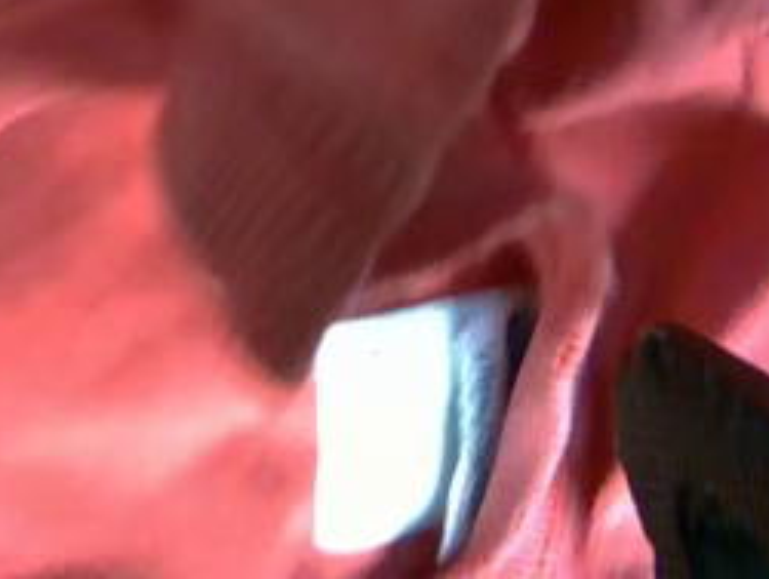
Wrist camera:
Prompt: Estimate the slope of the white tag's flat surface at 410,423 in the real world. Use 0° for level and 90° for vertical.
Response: 10°

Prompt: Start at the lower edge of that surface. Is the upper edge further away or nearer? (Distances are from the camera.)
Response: nearer

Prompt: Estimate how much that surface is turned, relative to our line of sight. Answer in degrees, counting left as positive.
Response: -6

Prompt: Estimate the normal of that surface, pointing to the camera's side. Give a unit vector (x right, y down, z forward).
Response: [0.07, 0.51, -0.86]

